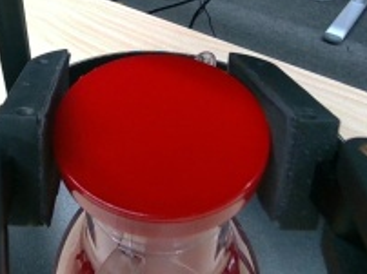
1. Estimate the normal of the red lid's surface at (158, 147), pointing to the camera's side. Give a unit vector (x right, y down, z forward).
x=0.13, y=-0.63, z=-0.77
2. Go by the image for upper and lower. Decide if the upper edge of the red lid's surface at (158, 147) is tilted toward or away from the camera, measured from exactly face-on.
Away from the camera.
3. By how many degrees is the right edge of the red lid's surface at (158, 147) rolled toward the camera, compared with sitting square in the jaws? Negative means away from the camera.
0
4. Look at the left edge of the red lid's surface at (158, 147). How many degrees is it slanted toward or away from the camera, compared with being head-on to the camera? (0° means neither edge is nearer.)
6 degrees toward the camera.
